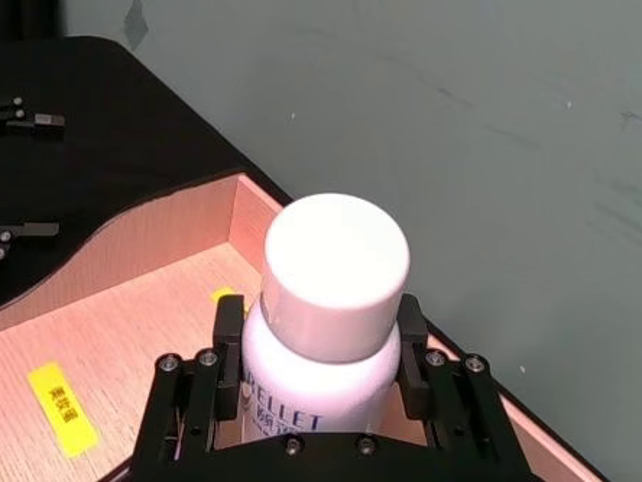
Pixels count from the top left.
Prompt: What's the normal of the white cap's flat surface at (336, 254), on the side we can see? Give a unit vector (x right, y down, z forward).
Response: x=0.08, y=-0.70, z=-0.71

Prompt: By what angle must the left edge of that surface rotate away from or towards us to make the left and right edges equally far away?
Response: Turn it away from us by 7°.

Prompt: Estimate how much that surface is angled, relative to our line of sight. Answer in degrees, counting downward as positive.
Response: -44

